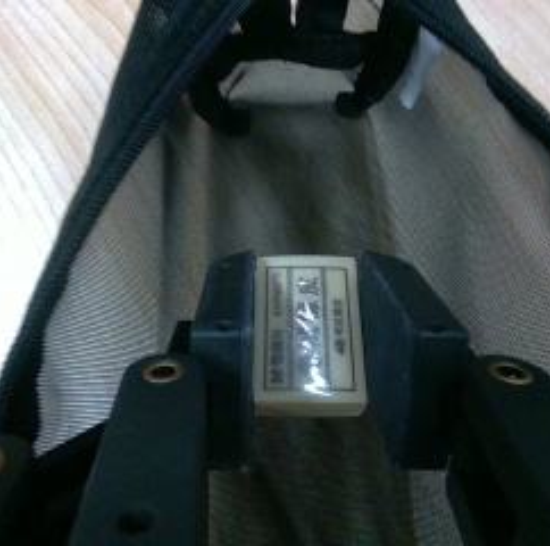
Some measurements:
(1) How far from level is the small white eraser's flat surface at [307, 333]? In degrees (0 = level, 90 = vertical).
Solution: 16 degrees
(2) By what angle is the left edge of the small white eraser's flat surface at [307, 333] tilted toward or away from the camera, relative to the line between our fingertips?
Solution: 0 degrees
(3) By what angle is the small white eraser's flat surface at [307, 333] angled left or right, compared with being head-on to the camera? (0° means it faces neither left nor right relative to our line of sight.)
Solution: 6 degrees right
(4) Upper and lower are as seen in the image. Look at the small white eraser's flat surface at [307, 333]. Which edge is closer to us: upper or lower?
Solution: lower
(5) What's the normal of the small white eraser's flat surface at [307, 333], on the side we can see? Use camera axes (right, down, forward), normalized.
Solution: [0.04, -0.51, -0.86]
